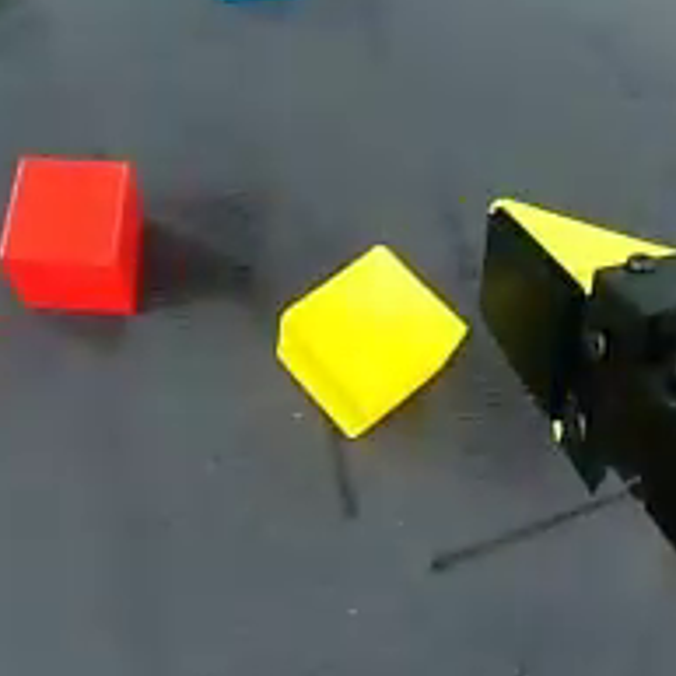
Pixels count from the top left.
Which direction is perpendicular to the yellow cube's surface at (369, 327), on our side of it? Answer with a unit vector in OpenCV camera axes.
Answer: x=0.09, y=-0.35, z=-0.93
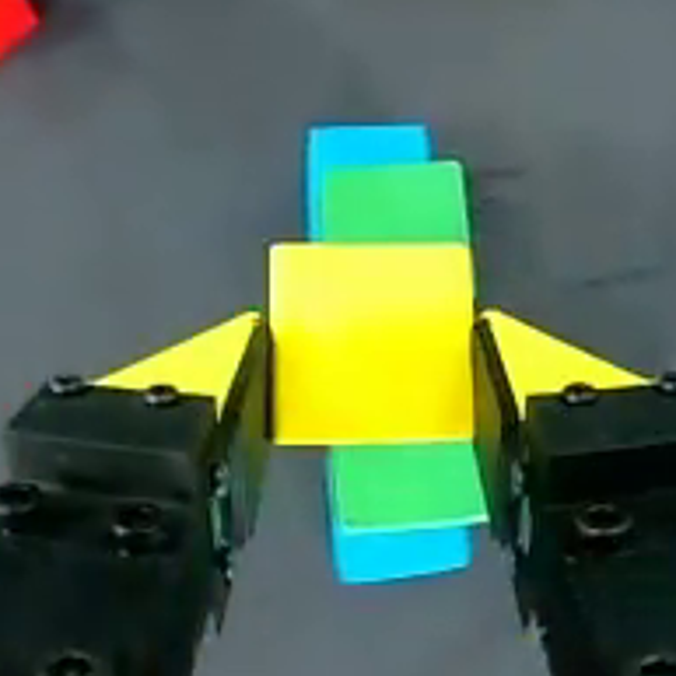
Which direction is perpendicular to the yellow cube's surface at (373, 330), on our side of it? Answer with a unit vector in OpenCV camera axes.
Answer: x=0.04, y=-0.32, z=-0.95
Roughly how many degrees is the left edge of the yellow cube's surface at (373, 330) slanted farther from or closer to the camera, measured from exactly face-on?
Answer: 5 degrees closer
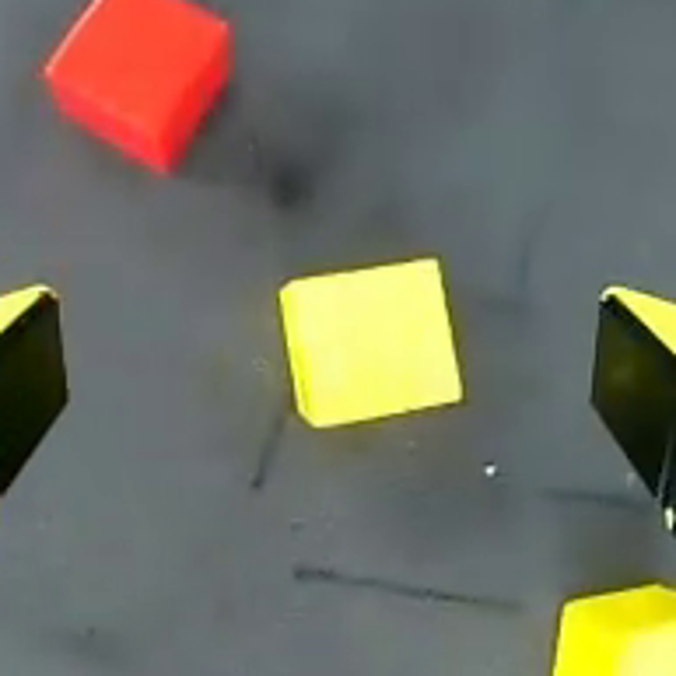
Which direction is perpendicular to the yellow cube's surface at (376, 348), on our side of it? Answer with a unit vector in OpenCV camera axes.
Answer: x=0.15, y=-0.04, z=-0.99
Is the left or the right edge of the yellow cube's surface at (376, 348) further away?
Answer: Right
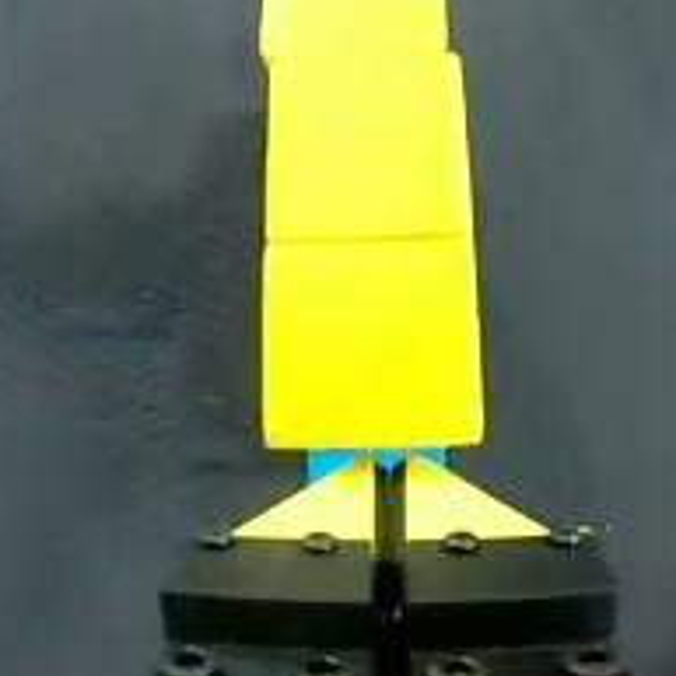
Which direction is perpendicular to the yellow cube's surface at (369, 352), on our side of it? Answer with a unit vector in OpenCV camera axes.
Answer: x=-0.08, y=-0.12, z=-0.99
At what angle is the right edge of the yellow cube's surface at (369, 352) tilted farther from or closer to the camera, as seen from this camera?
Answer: 2 degrees closer
